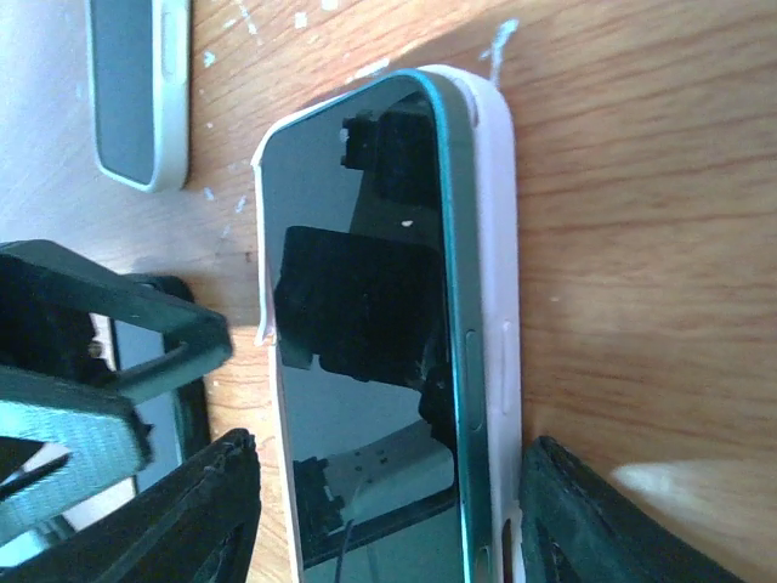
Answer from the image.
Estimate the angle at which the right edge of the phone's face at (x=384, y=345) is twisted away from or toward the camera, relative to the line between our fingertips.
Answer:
toward the camera by 44 degrees
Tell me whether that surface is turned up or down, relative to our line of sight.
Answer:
down
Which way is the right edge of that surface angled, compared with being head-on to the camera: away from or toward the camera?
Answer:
toward the camera
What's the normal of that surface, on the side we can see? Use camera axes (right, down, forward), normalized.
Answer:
[-0.71, 0.13, -0.69]
